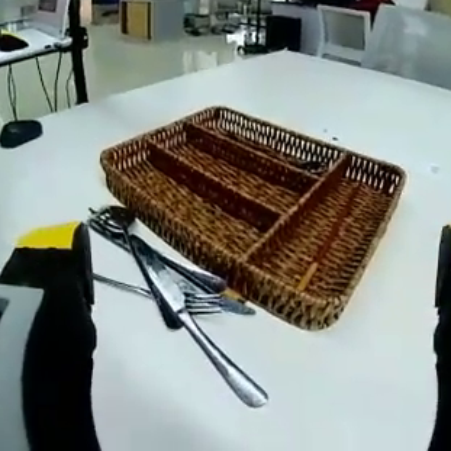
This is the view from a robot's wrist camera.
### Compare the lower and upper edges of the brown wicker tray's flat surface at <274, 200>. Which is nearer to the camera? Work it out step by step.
Normal (right, down, forward): x=-0.01, y=-0.69, z=-0.72
Result: the lower edge

